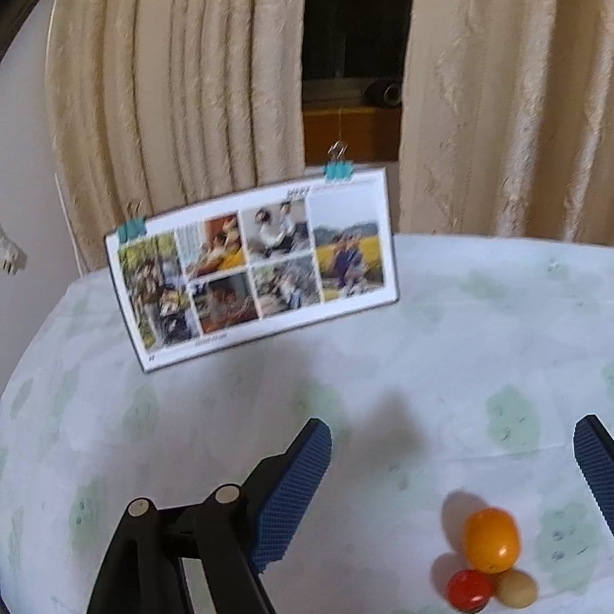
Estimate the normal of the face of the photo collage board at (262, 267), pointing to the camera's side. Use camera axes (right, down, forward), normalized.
[0.13, 0.29, -0.95]
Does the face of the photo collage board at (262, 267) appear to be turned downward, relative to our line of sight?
Yes
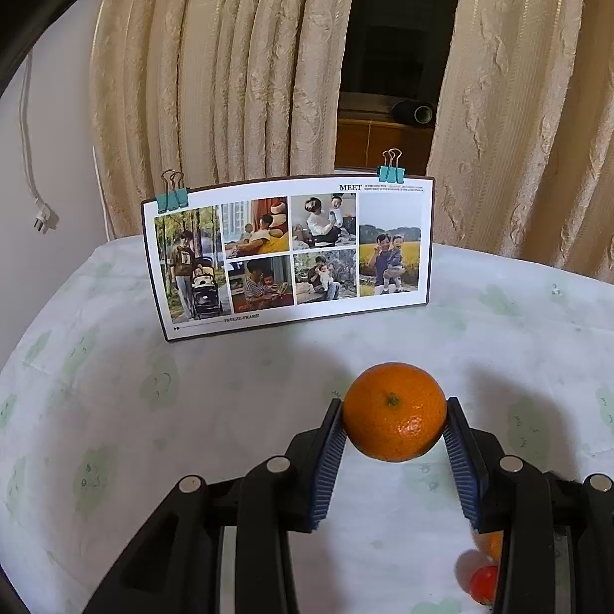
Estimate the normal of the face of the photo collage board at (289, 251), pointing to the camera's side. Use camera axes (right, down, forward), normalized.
[0.12, 0.35, -0.93]
